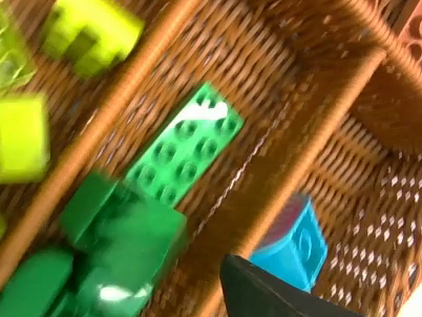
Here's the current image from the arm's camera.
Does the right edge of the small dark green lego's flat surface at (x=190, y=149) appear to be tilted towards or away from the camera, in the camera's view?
away

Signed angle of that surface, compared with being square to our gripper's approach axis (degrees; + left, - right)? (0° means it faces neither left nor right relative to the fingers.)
-16

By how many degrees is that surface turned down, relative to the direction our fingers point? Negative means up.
-38

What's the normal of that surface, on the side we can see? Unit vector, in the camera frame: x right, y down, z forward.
(0.42, 0.08, -0.90)

